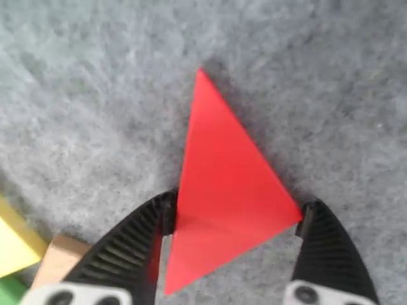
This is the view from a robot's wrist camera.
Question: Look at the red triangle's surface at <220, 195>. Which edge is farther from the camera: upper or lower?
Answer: lower

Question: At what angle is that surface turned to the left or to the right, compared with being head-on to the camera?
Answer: 1 deg left

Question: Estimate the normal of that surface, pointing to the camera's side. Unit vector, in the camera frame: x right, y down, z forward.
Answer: [-0.06, 0.43, -0.90]

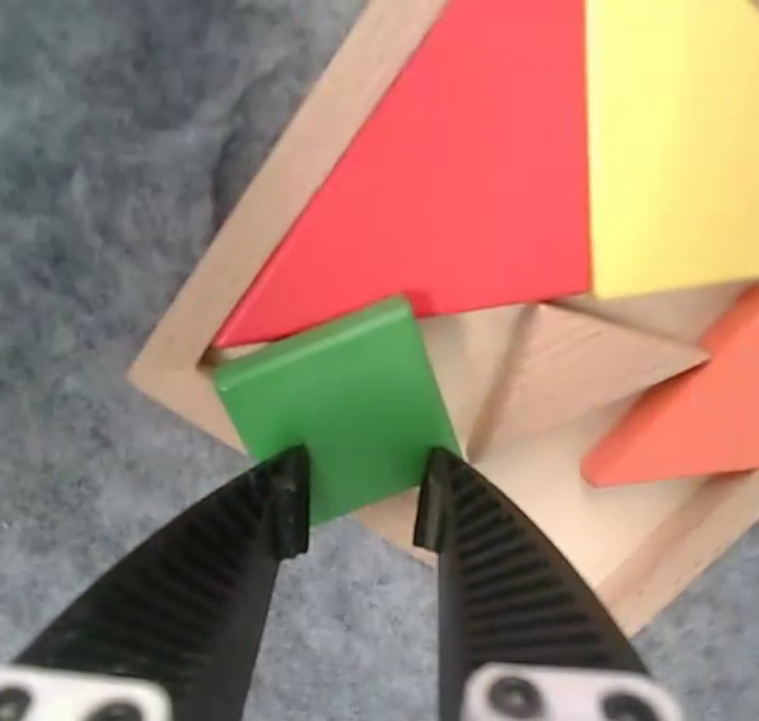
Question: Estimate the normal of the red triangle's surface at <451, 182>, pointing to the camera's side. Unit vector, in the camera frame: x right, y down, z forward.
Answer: [0.05, 0.33, -0.94]

